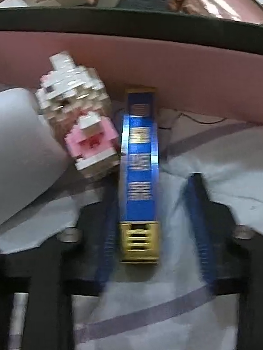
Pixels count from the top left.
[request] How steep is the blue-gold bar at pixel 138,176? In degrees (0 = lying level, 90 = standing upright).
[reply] 3 deg
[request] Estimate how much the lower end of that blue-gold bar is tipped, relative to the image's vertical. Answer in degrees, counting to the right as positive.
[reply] -1
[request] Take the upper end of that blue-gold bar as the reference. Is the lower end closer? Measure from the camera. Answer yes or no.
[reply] Yes
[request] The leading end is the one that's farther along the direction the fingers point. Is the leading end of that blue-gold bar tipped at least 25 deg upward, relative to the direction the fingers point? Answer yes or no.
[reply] Yes
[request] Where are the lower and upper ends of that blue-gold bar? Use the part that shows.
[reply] 138,262 and 139,88
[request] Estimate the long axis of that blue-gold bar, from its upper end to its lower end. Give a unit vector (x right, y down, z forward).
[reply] (-0.02, 0.96, -0.29)
